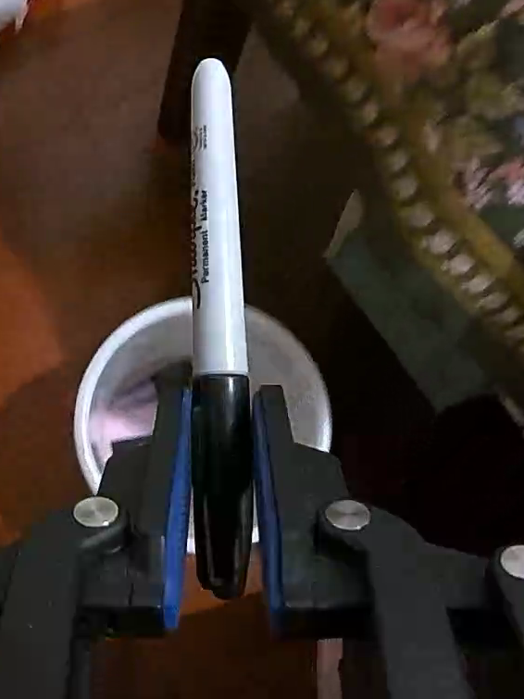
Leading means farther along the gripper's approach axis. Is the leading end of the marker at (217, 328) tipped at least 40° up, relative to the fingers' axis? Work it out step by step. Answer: Ends: upper (208, 58); lower (227, 596)
Axis, lower to upper (right, down, forward): (-0.06, -0.97, 0.22)
Fingers: (-0.07, -0.41, 0.91)
Result: yes
